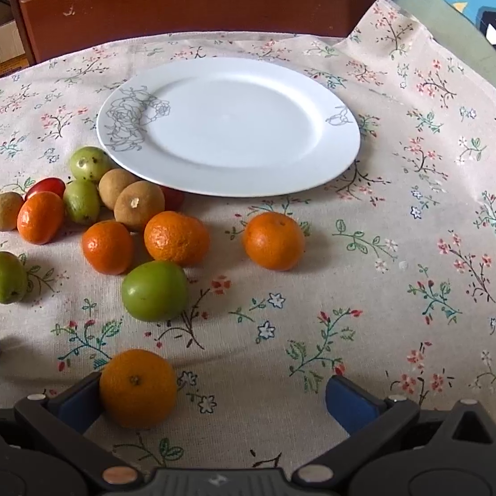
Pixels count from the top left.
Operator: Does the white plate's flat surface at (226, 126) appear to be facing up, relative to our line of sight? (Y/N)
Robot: Y
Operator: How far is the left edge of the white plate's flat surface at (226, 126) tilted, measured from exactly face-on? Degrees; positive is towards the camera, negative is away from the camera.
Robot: 5
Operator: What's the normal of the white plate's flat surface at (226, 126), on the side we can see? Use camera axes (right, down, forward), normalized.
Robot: x=0.11, y=-0.56, z=-0.82
